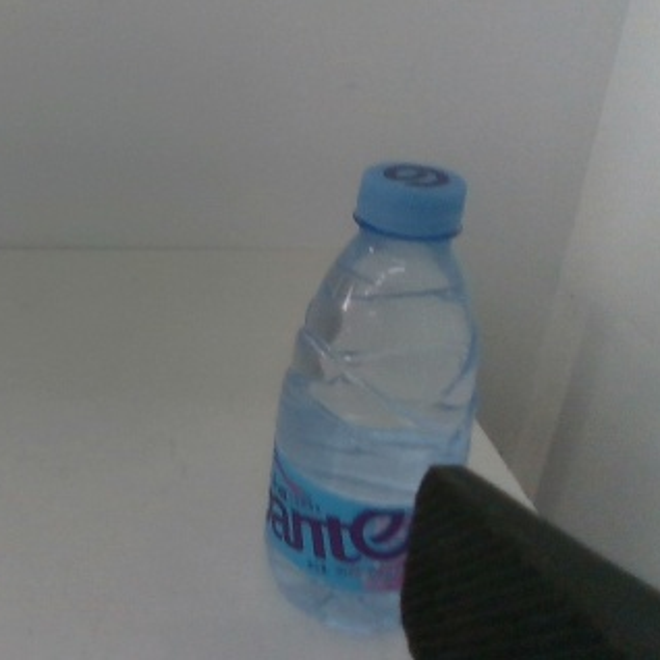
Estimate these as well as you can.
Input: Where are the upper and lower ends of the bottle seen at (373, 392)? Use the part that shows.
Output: (424, 165) and (321, 624)
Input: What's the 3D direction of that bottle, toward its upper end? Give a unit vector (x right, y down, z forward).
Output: [0.19, -0.92, -0.34]
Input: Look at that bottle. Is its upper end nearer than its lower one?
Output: yes
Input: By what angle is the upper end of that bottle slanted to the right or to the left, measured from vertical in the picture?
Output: 13 degrees right
